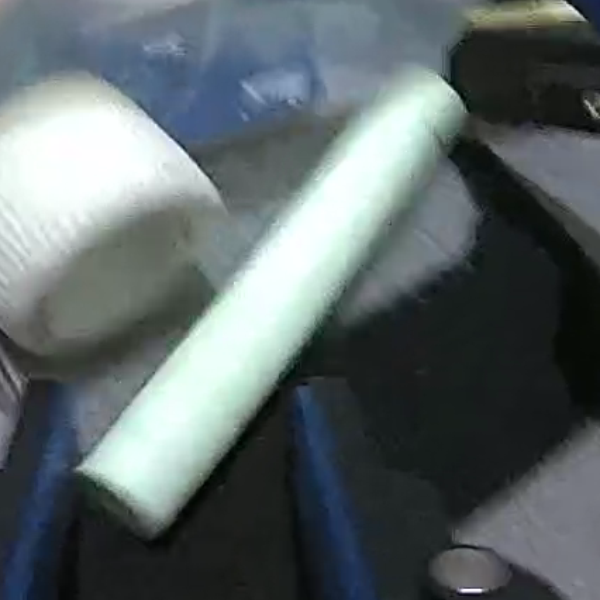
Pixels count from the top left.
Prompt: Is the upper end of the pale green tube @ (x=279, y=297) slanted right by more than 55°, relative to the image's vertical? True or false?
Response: false

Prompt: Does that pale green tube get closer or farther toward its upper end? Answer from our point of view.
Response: farther

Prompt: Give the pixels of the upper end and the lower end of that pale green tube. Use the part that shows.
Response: (x=440, y=76) and (x=111, y=511)

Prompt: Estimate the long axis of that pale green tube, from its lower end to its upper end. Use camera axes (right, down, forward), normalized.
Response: [0.49, -0.67, 0.57]

